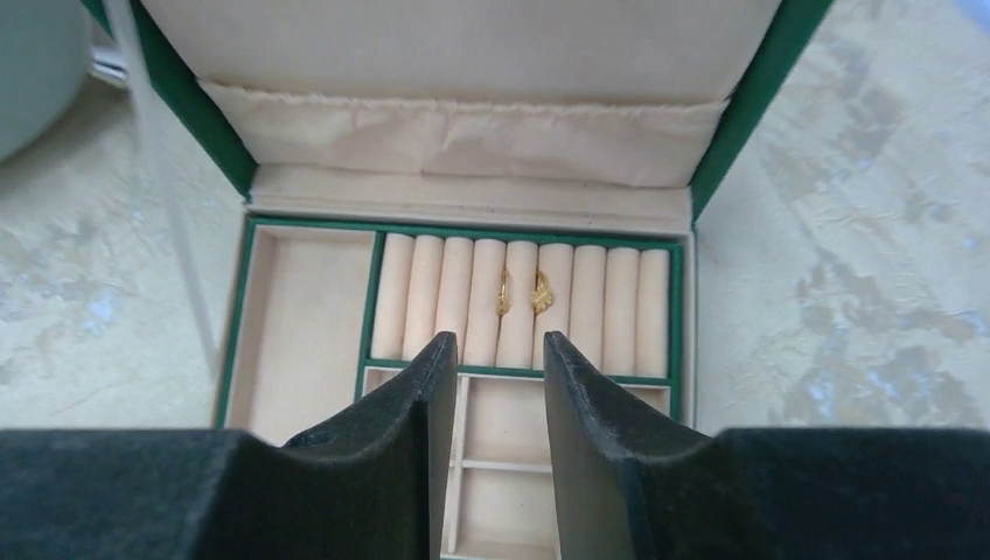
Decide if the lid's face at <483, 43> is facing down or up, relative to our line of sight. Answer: Down.
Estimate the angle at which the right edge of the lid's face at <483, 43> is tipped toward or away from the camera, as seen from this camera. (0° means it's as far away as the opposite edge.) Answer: 6° toward.
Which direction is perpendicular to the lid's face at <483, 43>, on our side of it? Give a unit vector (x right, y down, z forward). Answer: [-0.06, 0.86, -0.51]
